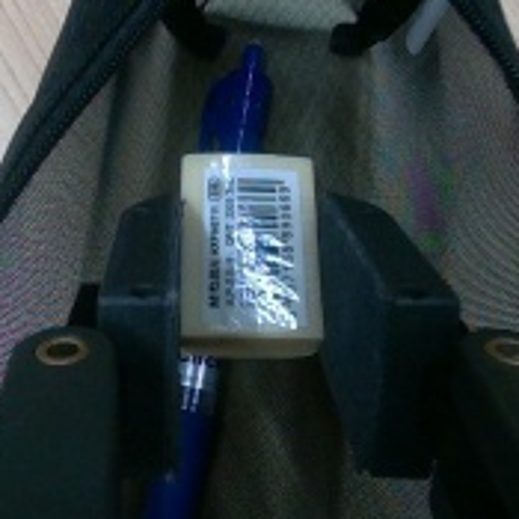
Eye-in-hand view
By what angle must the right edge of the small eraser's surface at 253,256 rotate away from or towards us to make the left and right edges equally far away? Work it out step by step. Normal (right, down, forward): (0.10, -0.26, -0.96)
Result: turn it towards us by 5 degrees
